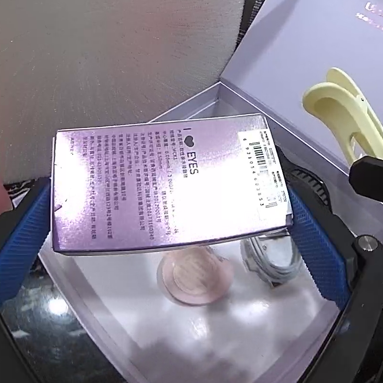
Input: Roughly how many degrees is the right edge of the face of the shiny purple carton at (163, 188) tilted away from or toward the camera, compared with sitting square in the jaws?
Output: 1 degree away
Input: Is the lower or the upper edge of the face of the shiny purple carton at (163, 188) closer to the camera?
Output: Lower
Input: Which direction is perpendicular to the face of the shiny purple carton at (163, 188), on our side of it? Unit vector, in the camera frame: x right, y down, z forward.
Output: [0.11, -0.24, -0.96]
